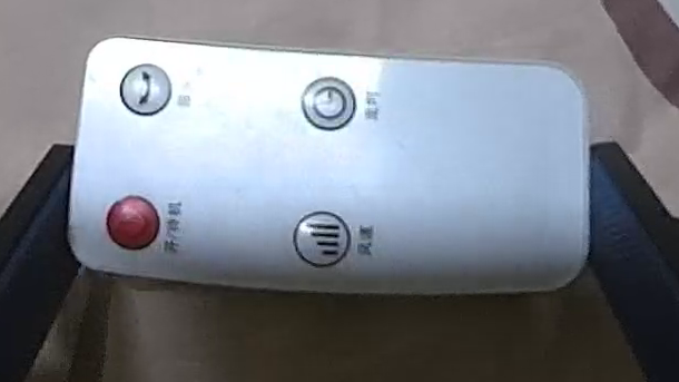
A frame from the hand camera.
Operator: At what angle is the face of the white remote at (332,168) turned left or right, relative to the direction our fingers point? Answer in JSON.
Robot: {"direction": "right", "degrees": 1}
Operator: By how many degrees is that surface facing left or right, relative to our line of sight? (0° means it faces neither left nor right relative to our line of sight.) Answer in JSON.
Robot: {"direction": "right", "degrees": 2}
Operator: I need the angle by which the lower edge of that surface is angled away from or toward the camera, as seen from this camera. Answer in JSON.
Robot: {"direction": "toward", "degrees": 6}
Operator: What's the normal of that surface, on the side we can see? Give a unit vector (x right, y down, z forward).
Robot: [0.05, -0.06, -1.00]
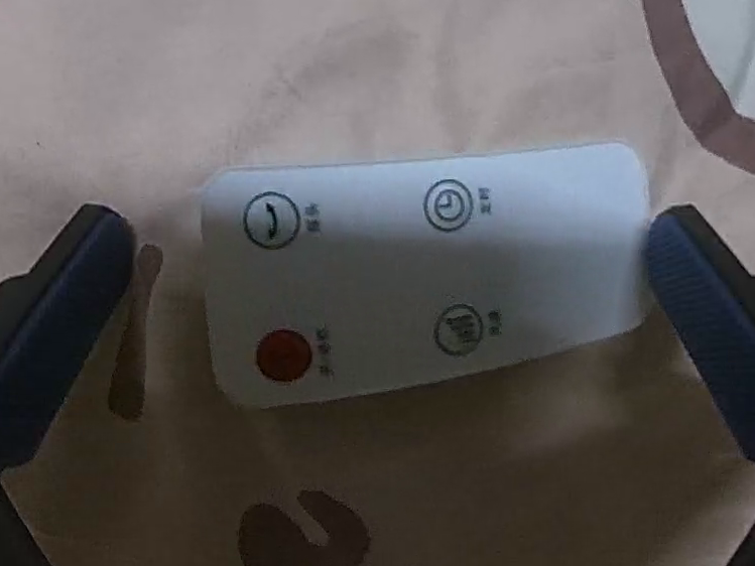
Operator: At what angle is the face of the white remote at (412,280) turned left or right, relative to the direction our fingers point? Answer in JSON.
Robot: {"direction": "right", "degrees": 6}
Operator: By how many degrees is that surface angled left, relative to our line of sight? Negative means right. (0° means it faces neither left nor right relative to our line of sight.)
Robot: -9
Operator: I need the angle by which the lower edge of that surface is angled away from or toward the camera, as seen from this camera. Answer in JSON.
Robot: {"direction": "away", "degrees": 8}
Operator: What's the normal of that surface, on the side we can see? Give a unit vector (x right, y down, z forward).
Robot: [0.10, 0.14, -0.98]
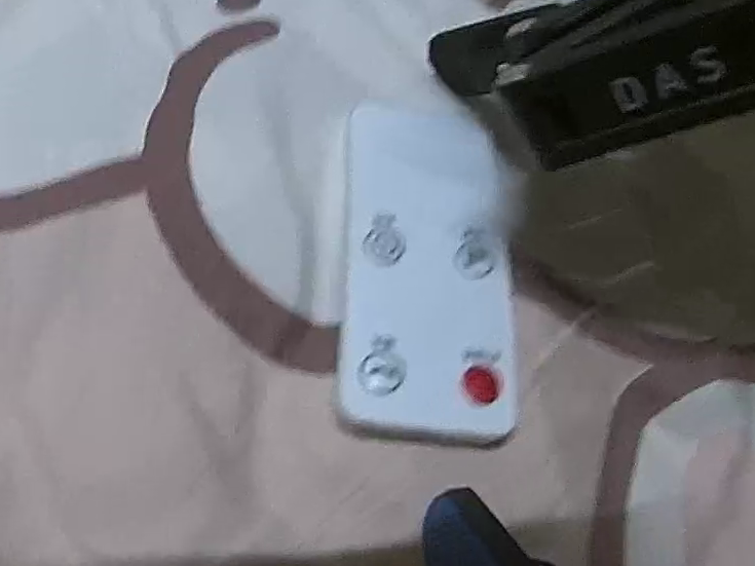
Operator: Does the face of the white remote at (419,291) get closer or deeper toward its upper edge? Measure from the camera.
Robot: Deeper
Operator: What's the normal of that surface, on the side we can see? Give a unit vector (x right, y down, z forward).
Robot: [0.24, -0.40, -0.88]
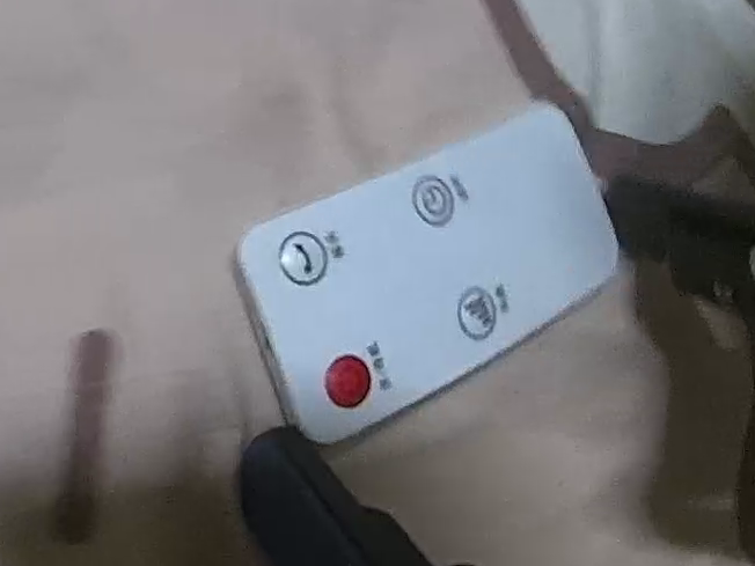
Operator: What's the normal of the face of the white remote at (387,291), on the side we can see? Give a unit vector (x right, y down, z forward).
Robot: [0.39, -0.09, -0.91]
